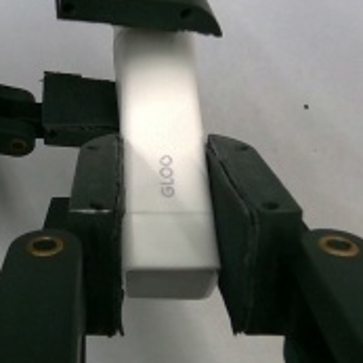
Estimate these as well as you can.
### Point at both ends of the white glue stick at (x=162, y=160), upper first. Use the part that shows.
(x=153, y=25) and (x=172, y=299)

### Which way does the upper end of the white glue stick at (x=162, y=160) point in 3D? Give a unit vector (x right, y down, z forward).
x=-0.08, y=-0.91, z=0.40

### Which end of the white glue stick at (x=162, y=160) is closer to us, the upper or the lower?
the lower end

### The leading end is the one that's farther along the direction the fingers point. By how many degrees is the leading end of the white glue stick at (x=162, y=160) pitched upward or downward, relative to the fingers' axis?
upward by 43°

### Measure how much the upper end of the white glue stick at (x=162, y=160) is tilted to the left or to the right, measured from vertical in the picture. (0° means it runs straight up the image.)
to the left by 4°

